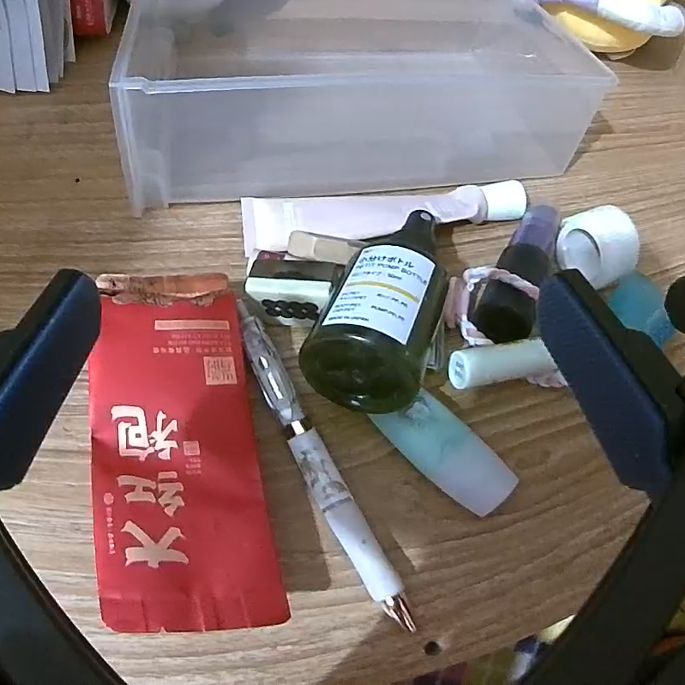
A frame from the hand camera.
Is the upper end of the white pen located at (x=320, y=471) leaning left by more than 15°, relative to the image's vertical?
Yes

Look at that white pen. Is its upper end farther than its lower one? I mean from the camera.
Yes

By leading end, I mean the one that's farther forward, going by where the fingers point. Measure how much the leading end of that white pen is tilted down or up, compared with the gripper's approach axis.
Up by 27°

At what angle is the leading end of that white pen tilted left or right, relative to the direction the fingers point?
Left by 28°

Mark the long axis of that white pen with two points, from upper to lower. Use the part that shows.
(x=236, y=299) and (x=415, y=631)

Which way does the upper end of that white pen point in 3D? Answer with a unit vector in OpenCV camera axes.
(-0.46, -0.83, 0.33)

